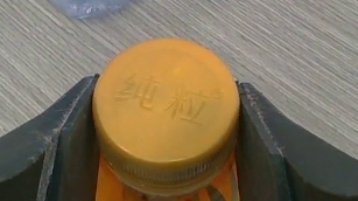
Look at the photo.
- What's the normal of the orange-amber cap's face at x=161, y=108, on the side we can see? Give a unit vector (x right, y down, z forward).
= [0.03, -0.48, -0.88]
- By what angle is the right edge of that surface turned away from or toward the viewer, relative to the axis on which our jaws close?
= 1 degree away from the viewer
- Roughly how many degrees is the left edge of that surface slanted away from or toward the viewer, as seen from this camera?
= 0 degrees
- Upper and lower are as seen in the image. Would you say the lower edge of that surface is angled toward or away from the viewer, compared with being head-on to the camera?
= Toward the viewer
